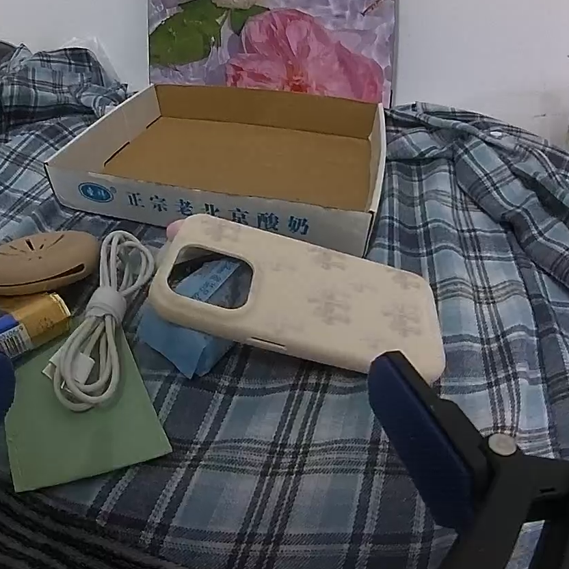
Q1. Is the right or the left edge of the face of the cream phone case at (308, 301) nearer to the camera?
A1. the left edge

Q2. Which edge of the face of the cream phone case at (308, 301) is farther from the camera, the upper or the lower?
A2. the upper edge

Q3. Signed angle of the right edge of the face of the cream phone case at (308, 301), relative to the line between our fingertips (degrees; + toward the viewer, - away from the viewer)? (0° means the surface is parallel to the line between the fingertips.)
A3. -6

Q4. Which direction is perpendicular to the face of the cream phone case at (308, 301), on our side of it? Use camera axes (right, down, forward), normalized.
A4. [0.27, -0.66, -0.71]

